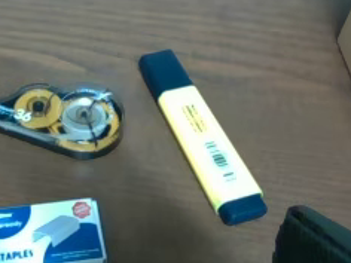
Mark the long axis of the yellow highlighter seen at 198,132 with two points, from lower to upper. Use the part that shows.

249,221 and 151,51

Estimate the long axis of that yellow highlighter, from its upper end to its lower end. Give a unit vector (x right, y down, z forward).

(0.39, 0.76, -0.52)

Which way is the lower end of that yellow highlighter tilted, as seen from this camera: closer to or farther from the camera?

Closer to the camera.

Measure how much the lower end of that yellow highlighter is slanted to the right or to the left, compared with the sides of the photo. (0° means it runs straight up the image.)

To the right by 30°.

